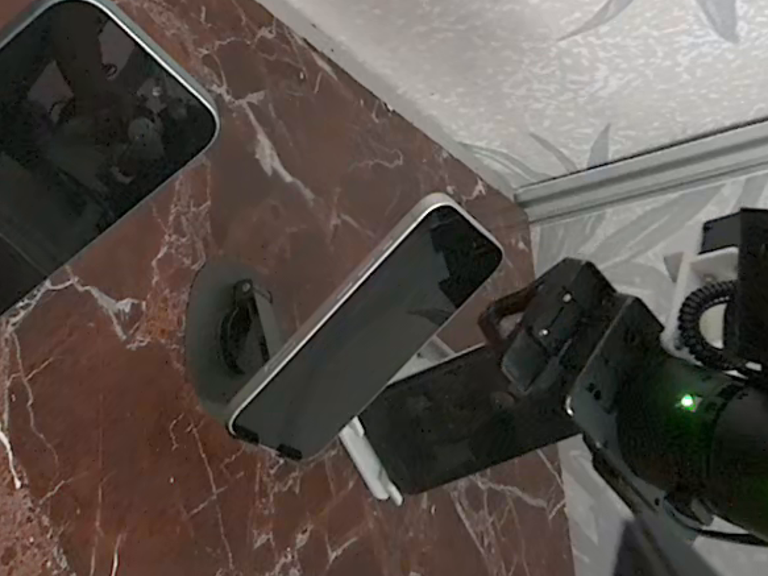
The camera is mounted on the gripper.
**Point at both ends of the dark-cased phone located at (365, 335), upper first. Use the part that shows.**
(474, 220) and (251, 455)

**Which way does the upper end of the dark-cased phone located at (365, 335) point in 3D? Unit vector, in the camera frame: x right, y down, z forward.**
(0.70, -0.68, -0.20)

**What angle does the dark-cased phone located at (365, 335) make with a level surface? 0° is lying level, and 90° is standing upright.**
56°

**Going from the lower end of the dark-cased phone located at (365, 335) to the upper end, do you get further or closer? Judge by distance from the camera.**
closer

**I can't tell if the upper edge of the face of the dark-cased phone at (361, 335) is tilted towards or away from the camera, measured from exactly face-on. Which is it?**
towards the camera

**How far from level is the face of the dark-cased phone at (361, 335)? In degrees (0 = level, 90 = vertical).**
56°

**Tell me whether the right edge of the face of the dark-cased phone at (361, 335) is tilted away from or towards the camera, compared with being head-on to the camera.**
away from the camera

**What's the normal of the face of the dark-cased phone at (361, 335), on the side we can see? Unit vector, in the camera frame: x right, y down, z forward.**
(0.46, 0.66, -0.60)

